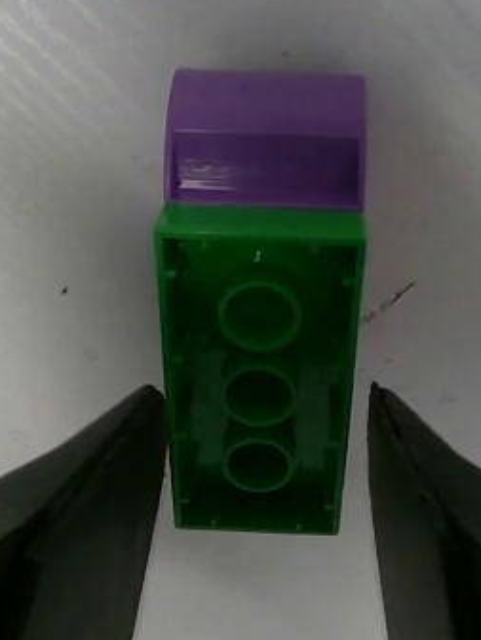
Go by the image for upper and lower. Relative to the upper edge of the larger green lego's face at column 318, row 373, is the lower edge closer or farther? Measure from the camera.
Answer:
farther
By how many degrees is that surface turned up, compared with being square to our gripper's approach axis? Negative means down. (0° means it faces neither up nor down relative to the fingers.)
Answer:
17
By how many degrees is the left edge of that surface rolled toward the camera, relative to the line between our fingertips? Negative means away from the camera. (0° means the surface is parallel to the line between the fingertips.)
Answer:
-2
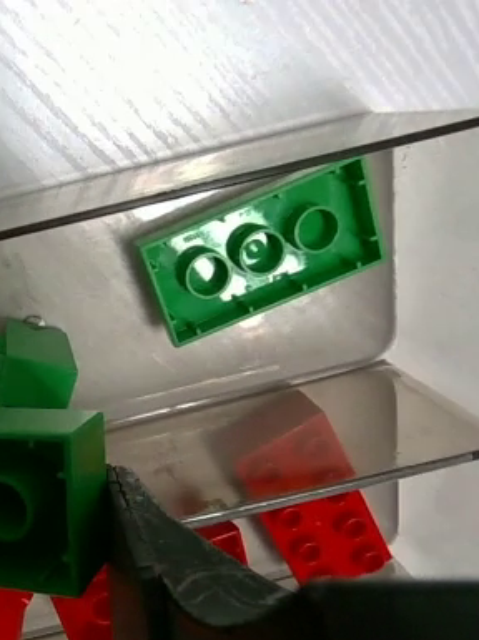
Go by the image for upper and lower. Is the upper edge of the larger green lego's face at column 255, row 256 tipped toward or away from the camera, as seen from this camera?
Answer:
toward
